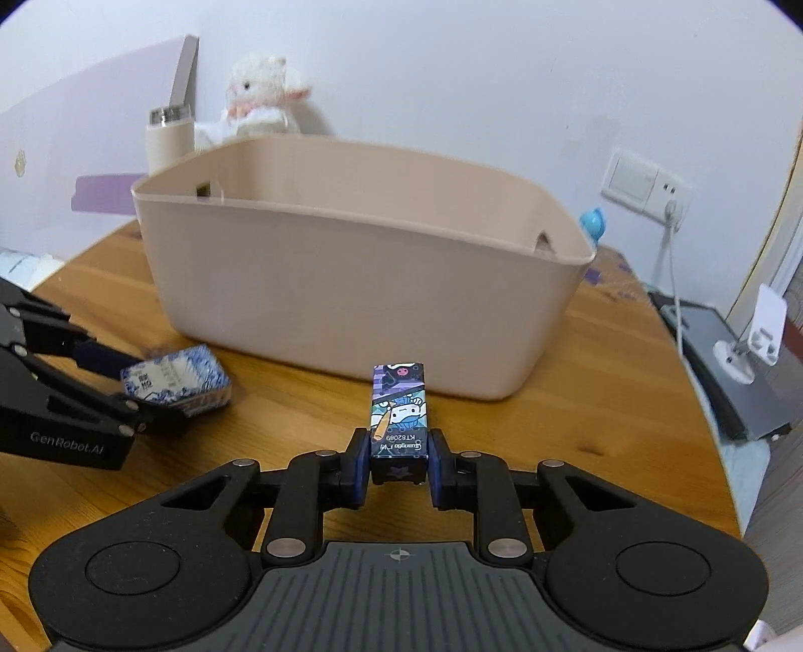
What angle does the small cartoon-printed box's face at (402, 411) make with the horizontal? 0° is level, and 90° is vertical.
12°
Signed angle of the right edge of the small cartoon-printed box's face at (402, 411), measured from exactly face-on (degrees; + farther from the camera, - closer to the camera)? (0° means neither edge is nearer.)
-5
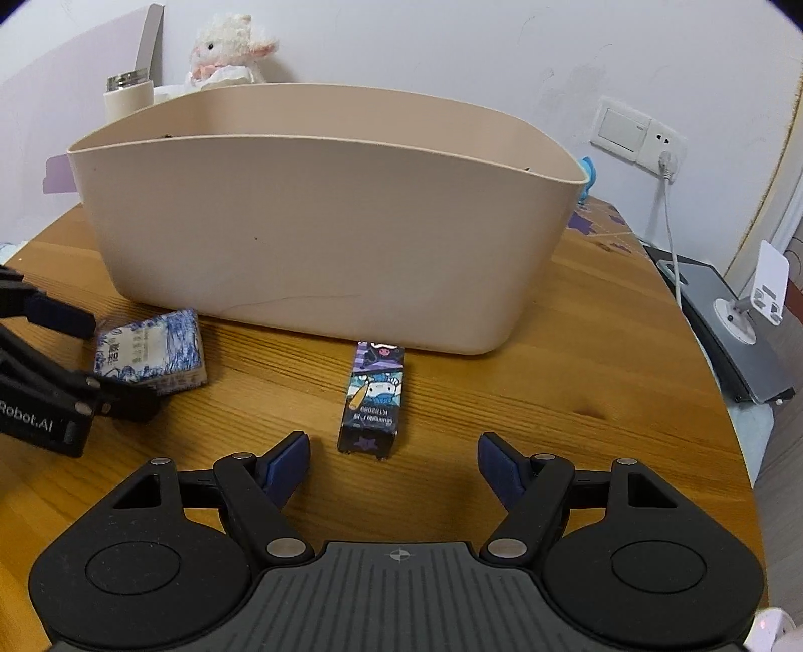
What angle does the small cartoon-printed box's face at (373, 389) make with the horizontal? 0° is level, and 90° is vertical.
1°
